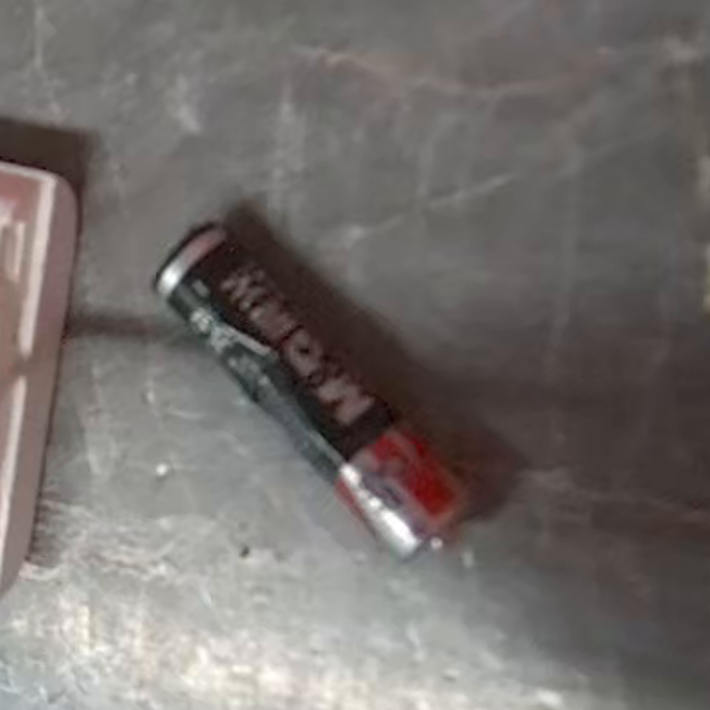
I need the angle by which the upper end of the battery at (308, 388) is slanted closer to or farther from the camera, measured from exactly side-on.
Farther from the camera by 8 deg
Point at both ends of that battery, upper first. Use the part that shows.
(180, 243) and (442, 539)
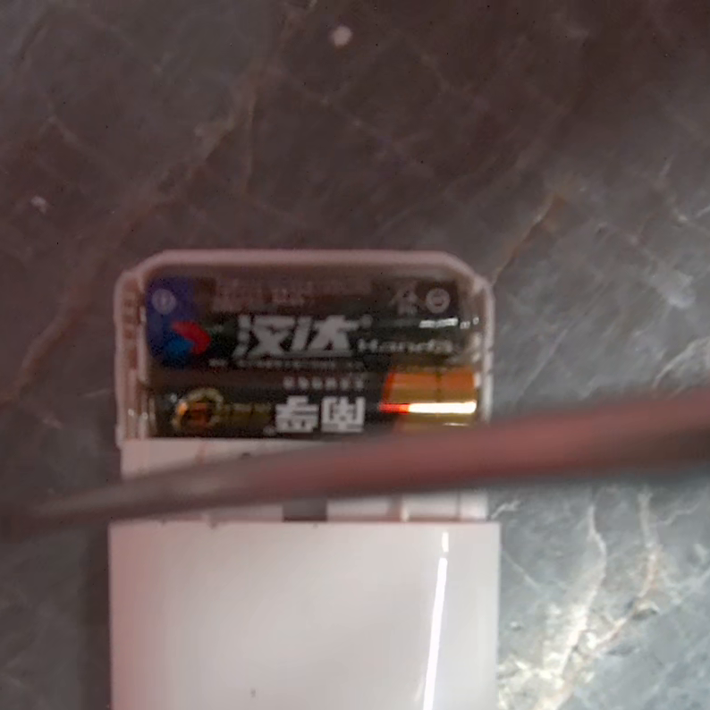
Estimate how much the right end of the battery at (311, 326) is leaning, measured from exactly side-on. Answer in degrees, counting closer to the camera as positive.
0
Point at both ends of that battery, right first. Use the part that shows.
(477, 327) and (145, 326)
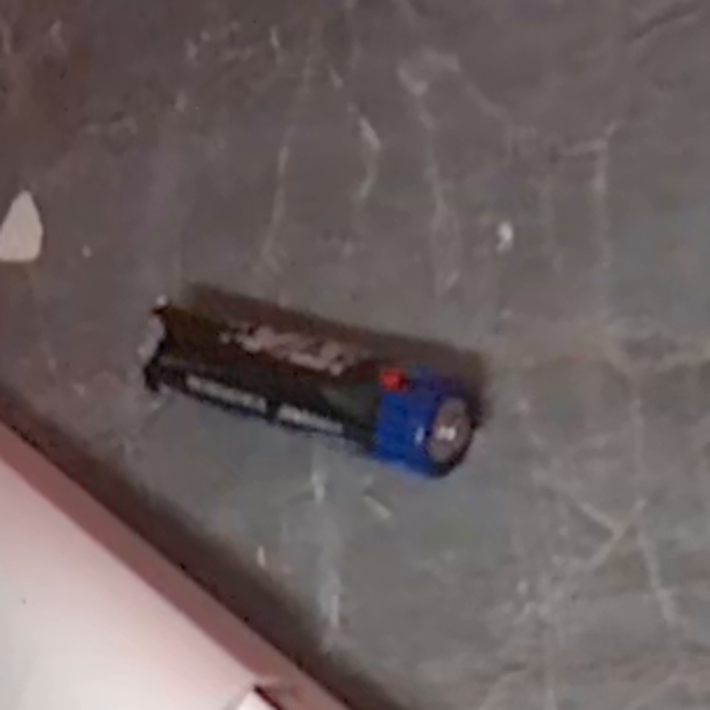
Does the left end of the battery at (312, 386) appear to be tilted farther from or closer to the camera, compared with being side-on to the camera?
Farther from the camera
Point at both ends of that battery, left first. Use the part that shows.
(149, 336) and (473, 434)
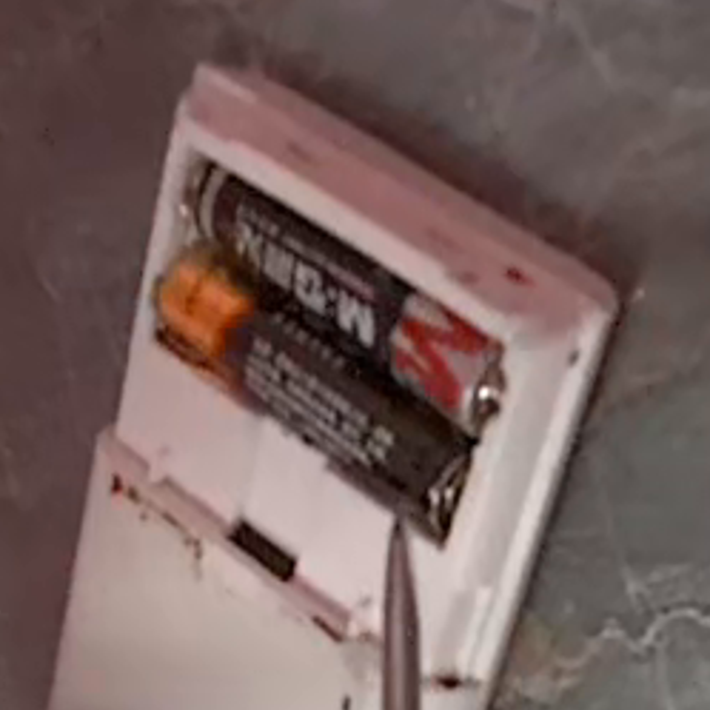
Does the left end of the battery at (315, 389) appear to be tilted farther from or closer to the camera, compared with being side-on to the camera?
Farther from the camera
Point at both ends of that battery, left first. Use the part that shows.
(159, 278) and (468, 498)
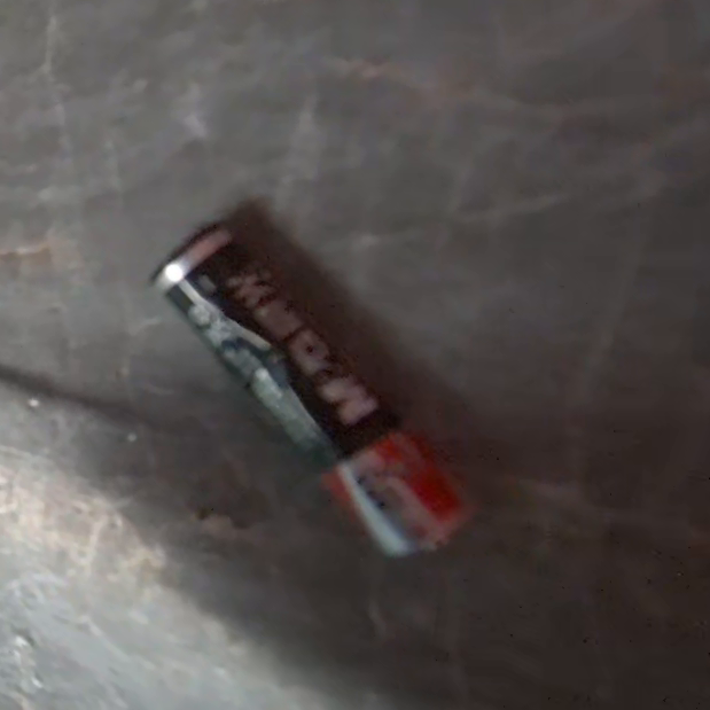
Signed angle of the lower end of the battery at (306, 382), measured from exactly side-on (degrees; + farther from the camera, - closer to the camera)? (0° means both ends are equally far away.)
0
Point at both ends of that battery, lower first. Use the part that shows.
(441, 545) and (189, 240)
